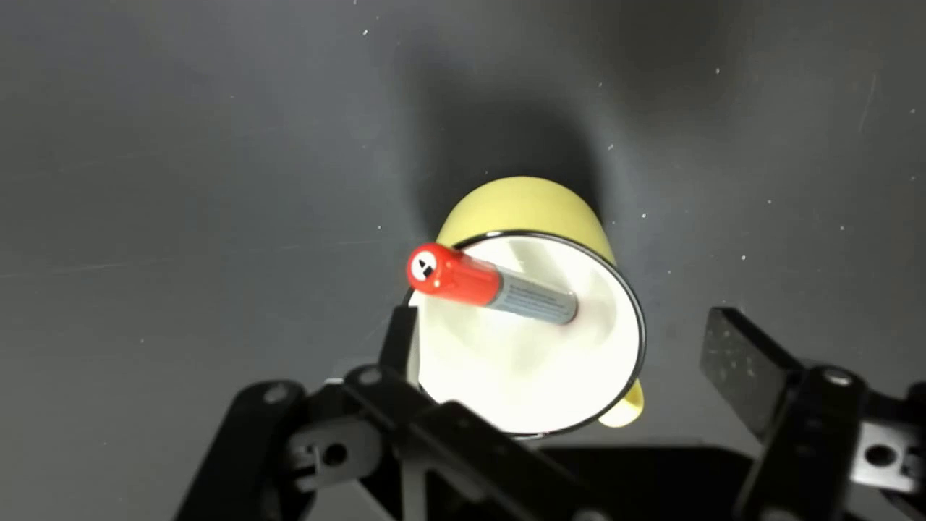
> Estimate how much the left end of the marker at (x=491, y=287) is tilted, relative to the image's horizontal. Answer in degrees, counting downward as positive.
-17
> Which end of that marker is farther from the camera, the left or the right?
right
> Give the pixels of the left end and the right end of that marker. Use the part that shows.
(x=408, y=261) and (x=576, y=312)
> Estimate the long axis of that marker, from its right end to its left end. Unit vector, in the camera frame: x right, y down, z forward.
[-0.56, -0.20, -0.81]
